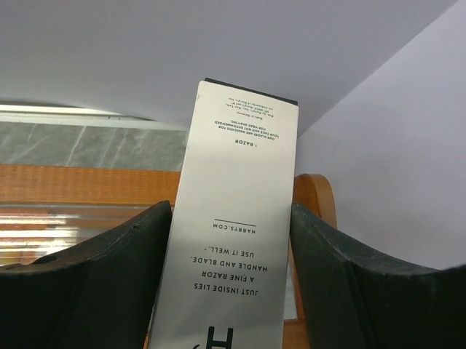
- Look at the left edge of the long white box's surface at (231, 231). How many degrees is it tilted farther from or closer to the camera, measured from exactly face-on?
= 15 deg closer
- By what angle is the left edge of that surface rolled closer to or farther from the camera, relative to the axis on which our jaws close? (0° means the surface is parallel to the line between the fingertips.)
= 17 deg closer
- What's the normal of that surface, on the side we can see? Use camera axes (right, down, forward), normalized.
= (0.26, -0.26, -0.93)
